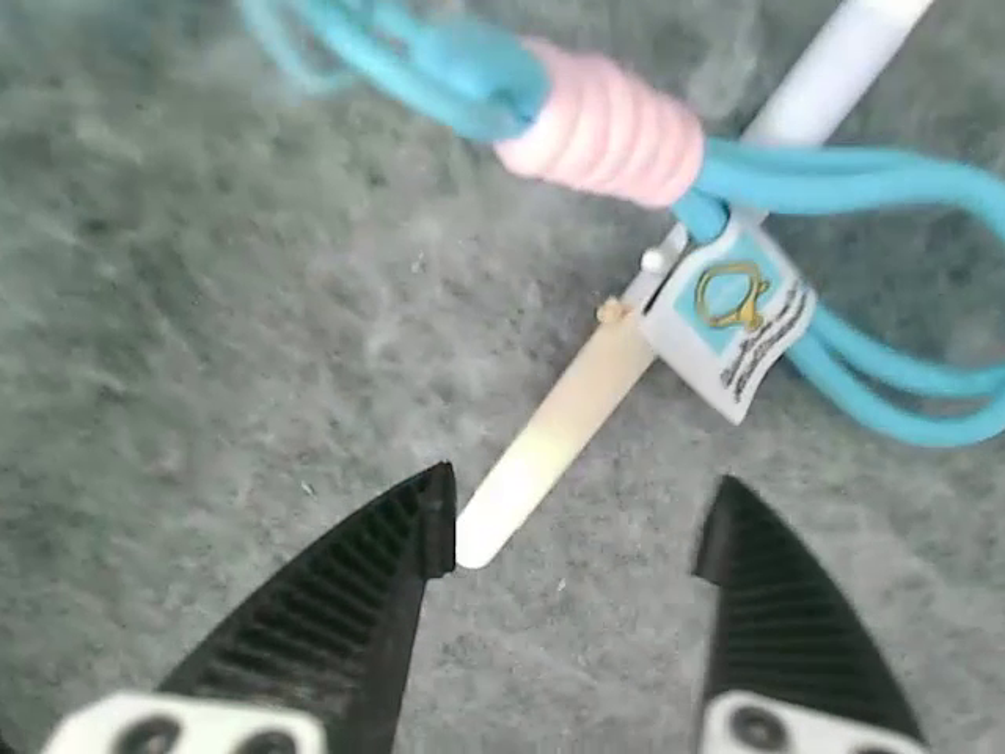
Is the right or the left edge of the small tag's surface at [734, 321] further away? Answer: Right.
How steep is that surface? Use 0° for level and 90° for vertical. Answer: 18 degrees.
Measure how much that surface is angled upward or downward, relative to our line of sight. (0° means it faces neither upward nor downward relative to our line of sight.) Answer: 19 degrees down.
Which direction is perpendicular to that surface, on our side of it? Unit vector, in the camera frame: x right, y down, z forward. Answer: (0.26, 0.35, -0.90)
